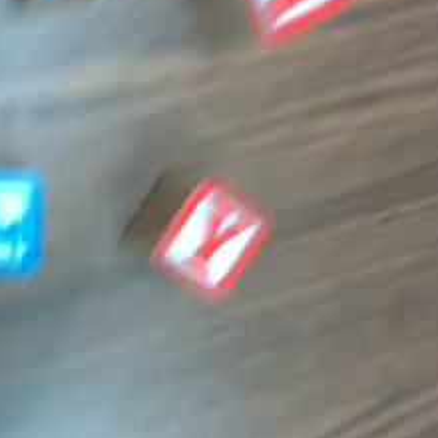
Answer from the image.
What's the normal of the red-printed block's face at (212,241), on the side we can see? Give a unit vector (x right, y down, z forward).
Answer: (0.42, 0.18, -0.89)
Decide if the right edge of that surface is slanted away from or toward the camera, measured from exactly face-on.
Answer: Away
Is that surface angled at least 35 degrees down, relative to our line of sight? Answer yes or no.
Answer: No
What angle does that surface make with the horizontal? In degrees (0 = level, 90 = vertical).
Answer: 1 degree
